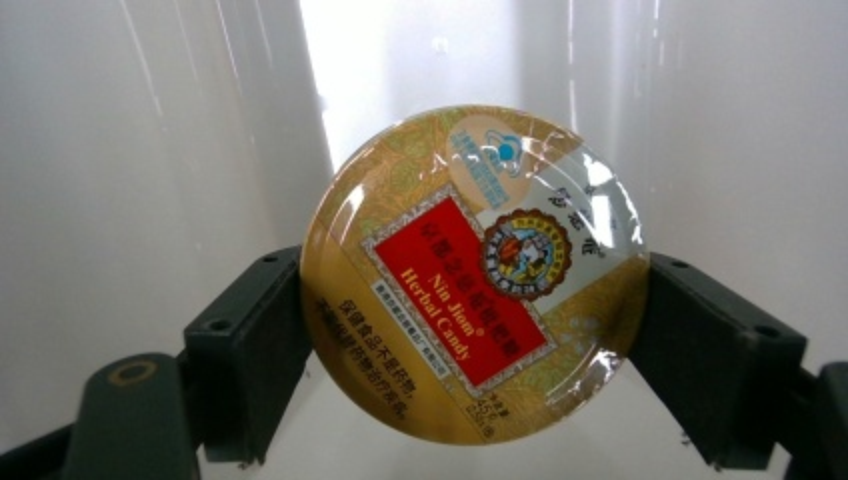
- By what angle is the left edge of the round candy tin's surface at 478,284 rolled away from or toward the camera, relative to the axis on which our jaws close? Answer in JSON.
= {"direction": "none", "degrees": 0}
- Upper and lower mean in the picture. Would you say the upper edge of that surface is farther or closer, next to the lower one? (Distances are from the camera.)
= Closer.
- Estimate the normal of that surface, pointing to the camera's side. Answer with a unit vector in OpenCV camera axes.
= x=0.00, y=0.22, z=-0.98
